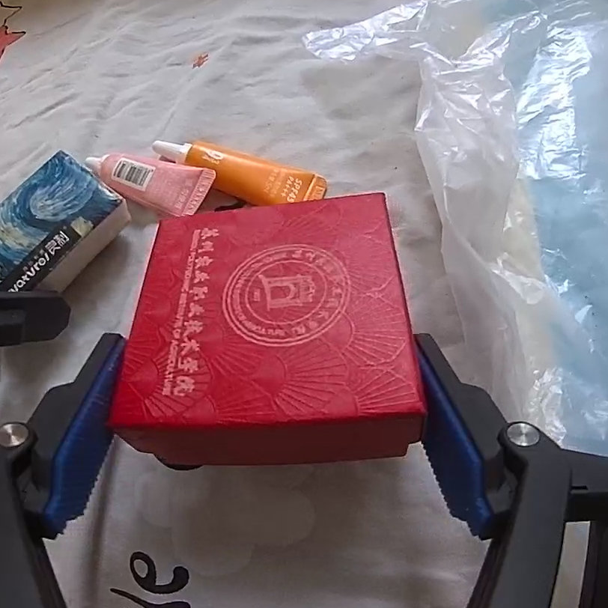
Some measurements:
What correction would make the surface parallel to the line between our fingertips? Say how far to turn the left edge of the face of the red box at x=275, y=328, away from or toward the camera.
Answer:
turn it toward the camera by 11 deg
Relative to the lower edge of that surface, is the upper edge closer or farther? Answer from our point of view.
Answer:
farther
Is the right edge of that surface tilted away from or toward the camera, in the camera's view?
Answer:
toward
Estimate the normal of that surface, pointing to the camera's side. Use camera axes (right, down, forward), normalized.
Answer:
[-0.13, -0.54, -0.83]
